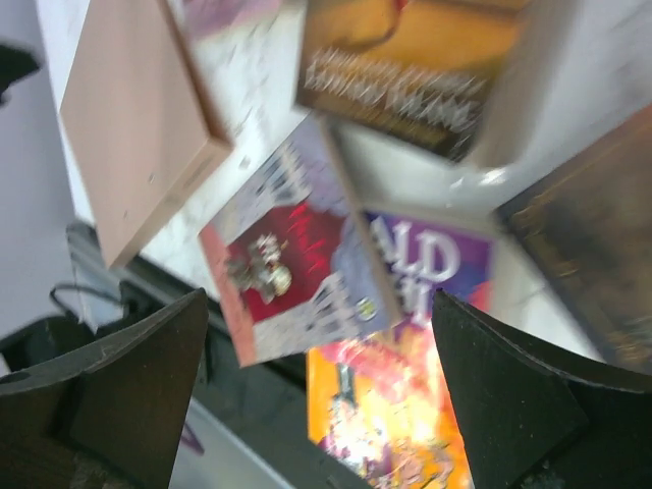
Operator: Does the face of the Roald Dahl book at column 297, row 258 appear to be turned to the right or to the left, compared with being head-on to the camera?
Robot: left
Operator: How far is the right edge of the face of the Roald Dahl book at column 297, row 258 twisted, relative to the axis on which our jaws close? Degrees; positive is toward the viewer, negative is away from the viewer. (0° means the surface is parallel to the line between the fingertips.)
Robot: 48
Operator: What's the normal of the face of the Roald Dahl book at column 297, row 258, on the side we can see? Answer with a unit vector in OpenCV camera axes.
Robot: (-0.74, 0.17, -0.65)
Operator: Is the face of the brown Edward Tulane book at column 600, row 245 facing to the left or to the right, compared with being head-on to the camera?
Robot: left
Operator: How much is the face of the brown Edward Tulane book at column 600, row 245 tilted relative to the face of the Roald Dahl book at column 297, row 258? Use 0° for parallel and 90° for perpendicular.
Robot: 6 deg
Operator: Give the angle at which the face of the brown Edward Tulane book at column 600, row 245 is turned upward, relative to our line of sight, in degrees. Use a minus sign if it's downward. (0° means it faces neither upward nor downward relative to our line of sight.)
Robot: -12
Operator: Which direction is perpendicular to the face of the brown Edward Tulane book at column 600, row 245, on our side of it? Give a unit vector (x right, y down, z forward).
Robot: (-0.67, 0.21, -0.71)
